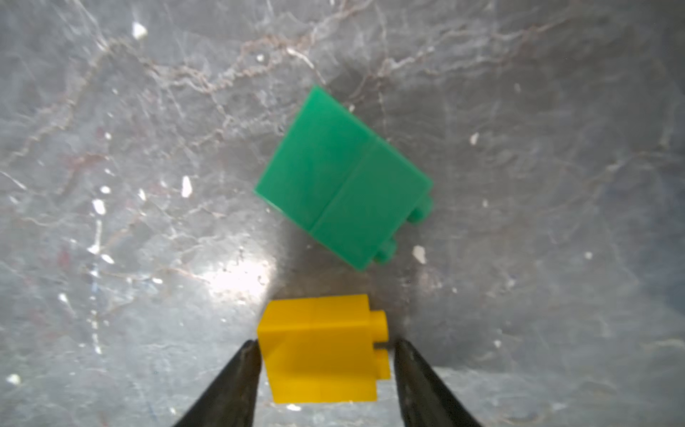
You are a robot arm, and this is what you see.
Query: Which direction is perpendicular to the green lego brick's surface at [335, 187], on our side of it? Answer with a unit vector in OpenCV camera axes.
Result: (-0.04, 0.29, -0.96)
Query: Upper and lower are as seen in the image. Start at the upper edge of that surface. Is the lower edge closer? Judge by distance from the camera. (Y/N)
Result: N
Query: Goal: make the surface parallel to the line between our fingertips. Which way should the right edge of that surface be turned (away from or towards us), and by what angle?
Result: turn it away from us by 5°
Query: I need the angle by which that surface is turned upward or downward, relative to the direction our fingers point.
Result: up by 10°
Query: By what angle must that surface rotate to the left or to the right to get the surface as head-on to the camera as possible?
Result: turn it right by 4°
